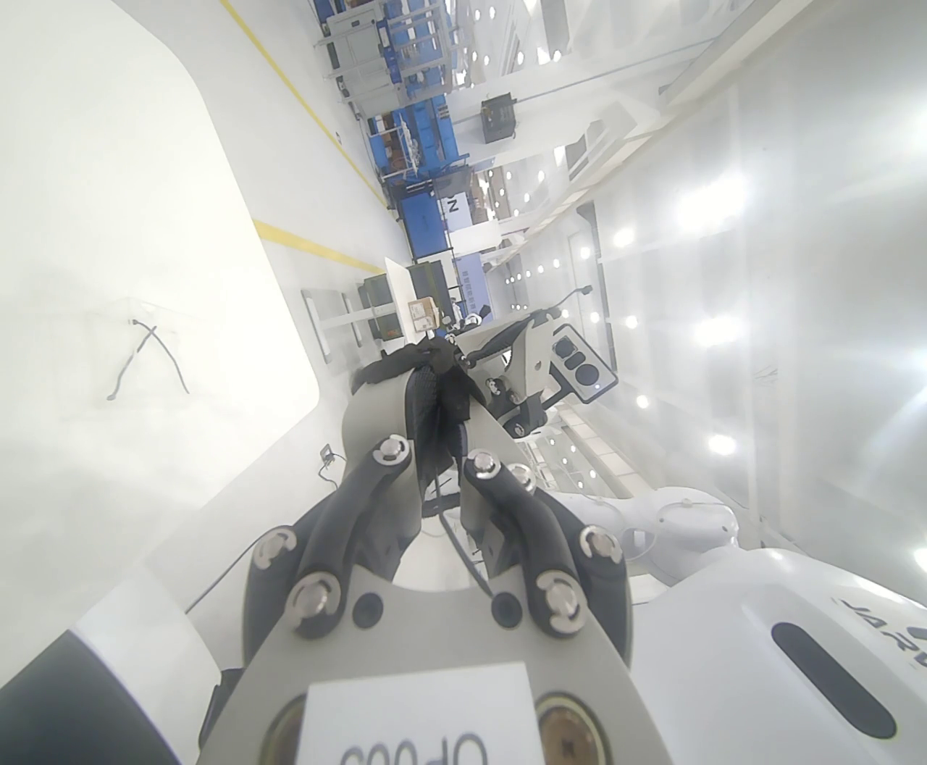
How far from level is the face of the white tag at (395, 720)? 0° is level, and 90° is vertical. 78°
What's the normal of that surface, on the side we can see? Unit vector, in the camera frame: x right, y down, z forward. (-0.02, -0.79, -0.62)
